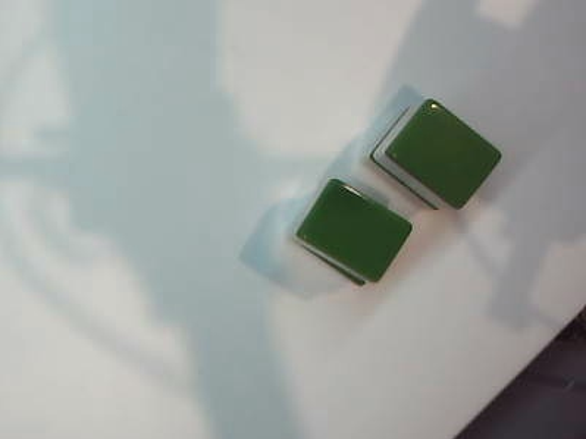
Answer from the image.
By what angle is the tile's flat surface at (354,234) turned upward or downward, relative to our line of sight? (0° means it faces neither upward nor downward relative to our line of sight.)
0°.
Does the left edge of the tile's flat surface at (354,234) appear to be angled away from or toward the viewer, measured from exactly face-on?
Toward.
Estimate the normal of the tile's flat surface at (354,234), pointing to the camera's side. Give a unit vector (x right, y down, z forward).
x=0.20, y=-0.02, z=-0.98
